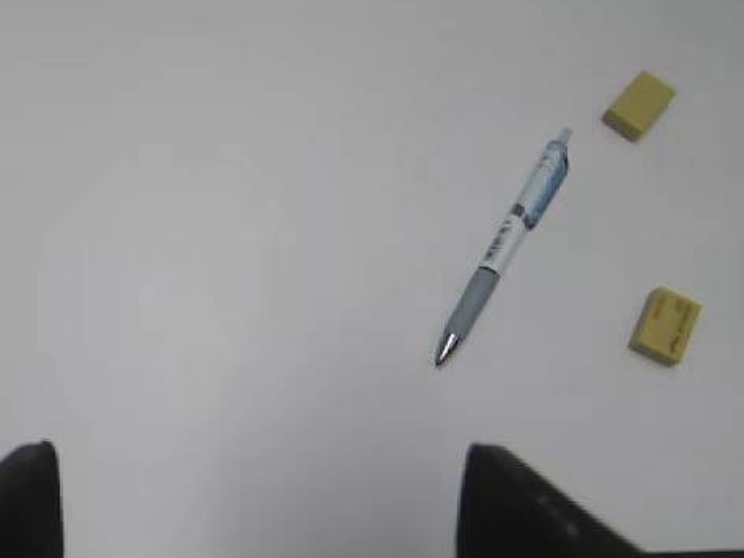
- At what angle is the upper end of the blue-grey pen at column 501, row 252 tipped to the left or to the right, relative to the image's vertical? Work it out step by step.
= Ends: upper column 573, row 131; lower column 434, row 364
Result: 31° right.
